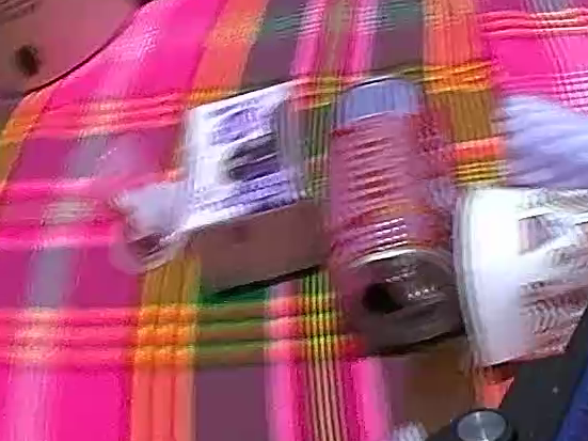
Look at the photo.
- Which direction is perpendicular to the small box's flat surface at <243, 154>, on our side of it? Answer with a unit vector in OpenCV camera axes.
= [-0.30, -0.67, -0.68]
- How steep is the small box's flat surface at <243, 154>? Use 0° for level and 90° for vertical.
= 2°
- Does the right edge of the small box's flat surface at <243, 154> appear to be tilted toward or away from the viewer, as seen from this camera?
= Toward
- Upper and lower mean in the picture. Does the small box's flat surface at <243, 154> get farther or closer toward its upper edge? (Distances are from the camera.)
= Farther
